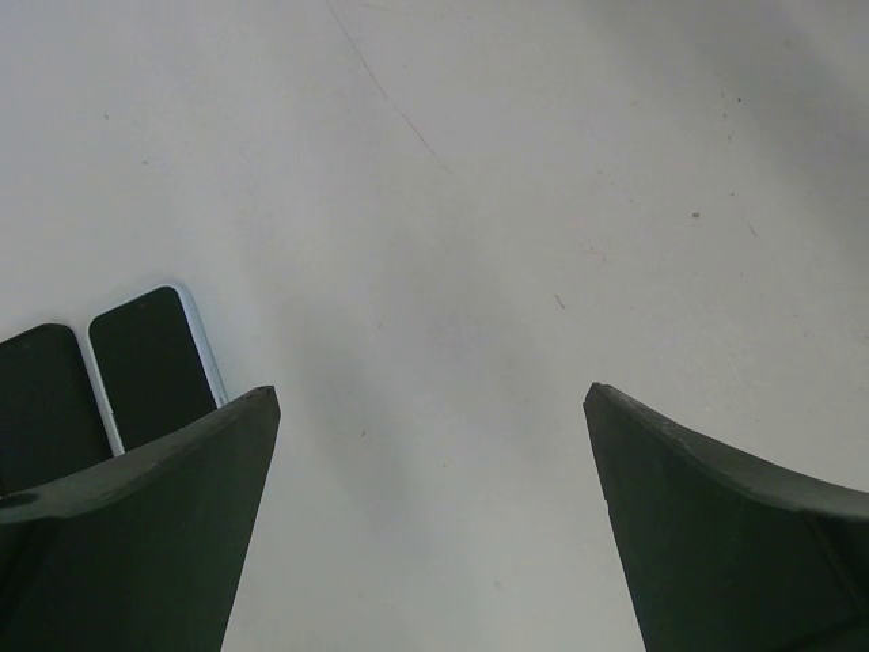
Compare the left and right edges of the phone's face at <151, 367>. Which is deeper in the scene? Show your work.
Normal (right, down, forward): (-0.10, -0.14, -0.99)
Result: The left edge.
